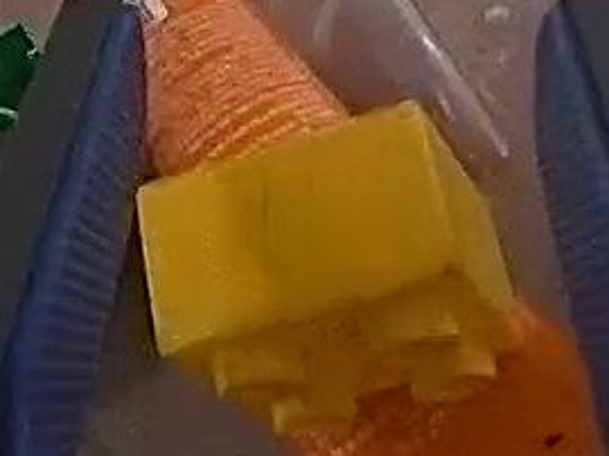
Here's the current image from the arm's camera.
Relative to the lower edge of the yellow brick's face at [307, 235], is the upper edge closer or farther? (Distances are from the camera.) Farther
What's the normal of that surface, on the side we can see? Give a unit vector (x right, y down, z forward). x=-0.14, y=-0.40, z=-0.90
